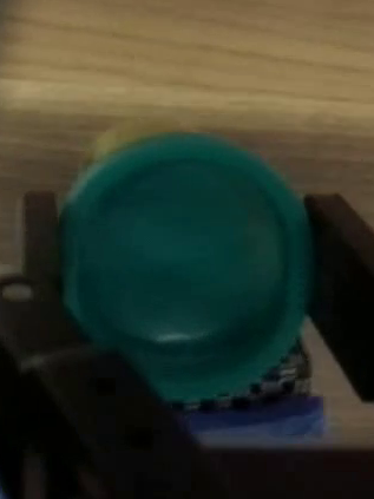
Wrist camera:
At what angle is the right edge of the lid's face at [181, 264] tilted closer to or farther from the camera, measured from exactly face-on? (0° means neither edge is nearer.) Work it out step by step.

Normal (right, down, forward): [-0.01, 0.19, -0.98]
Result: 1° closer to the camera

